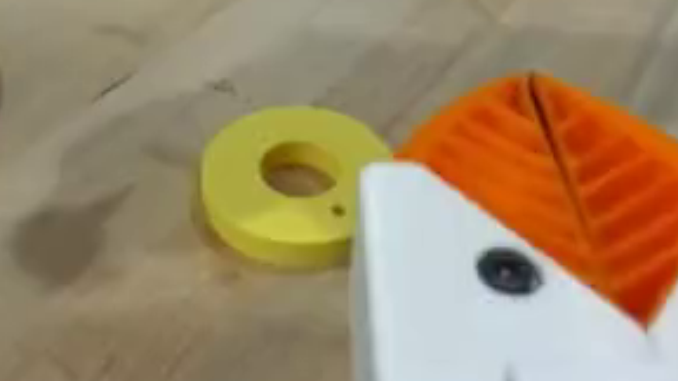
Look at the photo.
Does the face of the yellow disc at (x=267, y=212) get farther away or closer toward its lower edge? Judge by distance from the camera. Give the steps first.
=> Normal (right, down, forward): [0.05, -0.70, -0.71]
Result: closer
